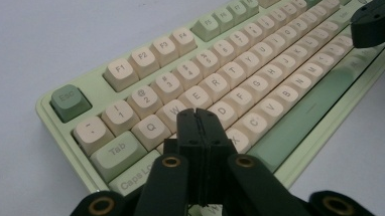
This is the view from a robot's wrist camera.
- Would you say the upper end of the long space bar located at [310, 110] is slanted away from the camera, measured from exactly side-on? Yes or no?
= yes
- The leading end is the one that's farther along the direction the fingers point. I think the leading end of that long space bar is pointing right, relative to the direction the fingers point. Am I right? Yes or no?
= yes
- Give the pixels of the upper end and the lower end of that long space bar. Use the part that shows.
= [374, 41] and [260, 164]
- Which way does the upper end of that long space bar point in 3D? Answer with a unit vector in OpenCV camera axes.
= (0.70, -0.52, 0.48)
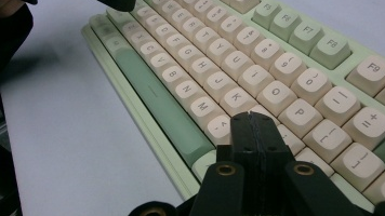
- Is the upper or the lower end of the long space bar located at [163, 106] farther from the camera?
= the upper end
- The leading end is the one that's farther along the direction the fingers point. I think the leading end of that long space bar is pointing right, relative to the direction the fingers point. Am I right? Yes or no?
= no
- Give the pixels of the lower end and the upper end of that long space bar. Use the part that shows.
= [202, 157] and [121, 50]
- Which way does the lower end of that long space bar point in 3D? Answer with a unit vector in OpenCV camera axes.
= (0.51, 0.61, -0.61)
